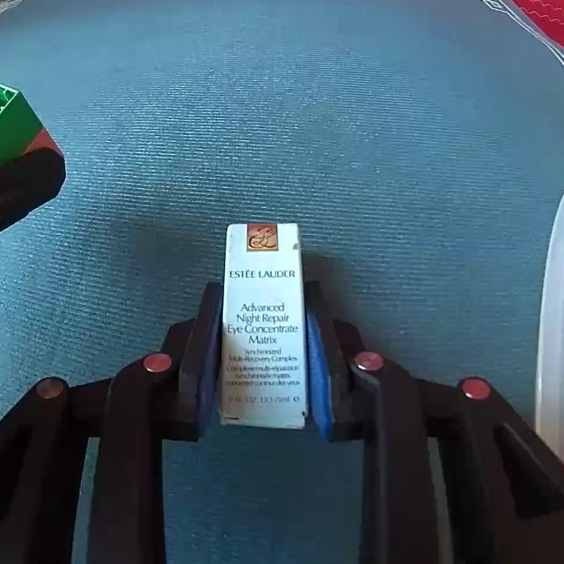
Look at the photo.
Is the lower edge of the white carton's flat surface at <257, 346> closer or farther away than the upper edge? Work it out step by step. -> Normal (right, down, forward): x=-0.02, y=-0.32, z=-0.95
Result: closer
